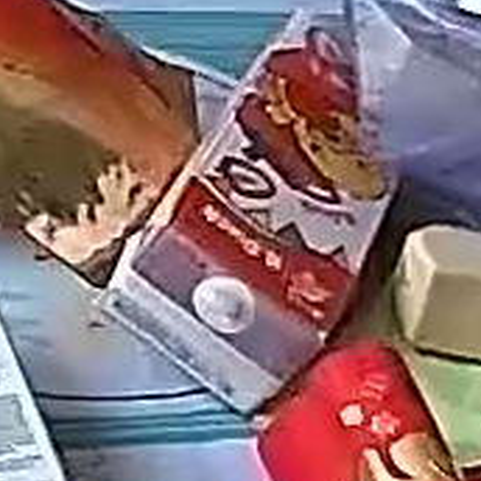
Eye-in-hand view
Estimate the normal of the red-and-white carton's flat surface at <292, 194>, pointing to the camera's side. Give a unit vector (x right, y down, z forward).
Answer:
(0.54, -0.61, -0.58)
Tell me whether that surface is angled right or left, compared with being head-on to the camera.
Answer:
right
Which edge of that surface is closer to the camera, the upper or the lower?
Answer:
lower
